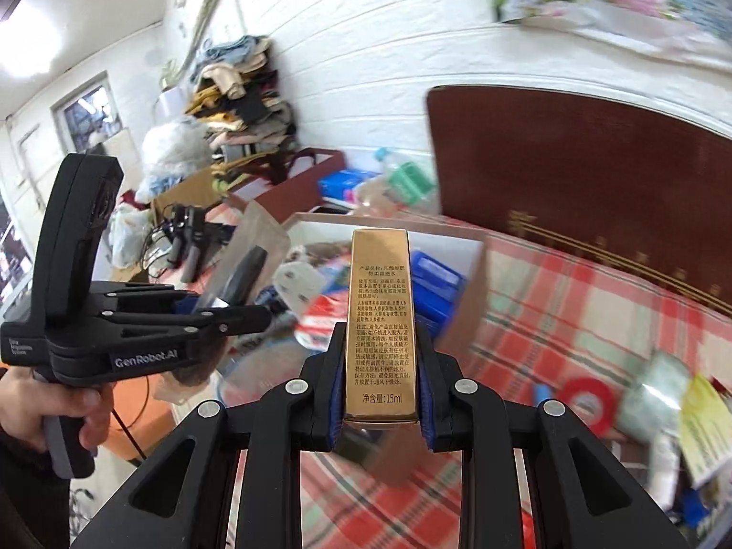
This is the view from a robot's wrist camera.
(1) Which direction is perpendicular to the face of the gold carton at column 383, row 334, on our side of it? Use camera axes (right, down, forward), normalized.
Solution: [-0.10, -0.55, -0.83]
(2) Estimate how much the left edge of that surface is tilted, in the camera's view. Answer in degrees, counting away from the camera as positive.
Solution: 3
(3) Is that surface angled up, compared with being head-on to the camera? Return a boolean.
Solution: True
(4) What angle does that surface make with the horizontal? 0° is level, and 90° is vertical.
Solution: 18°.
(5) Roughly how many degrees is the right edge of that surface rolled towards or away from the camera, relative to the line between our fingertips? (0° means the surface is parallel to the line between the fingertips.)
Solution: 4° towards.
